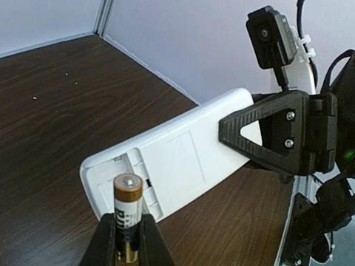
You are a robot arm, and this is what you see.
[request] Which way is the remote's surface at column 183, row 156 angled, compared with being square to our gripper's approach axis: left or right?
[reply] right
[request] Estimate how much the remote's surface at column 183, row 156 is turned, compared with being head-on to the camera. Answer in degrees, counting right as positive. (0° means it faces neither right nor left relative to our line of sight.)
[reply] 34
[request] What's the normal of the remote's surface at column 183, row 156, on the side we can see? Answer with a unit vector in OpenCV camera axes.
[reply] [0.53, 0.05, -0.85]
